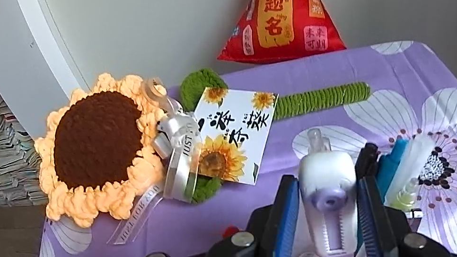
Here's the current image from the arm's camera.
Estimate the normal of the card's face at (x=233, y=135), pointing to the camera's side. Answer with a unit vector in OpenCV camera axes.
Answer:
(-0.21, -0.58, -0.79)
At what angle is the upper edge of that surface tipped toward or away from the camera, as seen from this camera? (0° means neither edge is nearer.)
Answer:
35° away from the camera.
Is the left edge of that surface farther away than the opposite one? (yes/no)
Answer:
Yes.
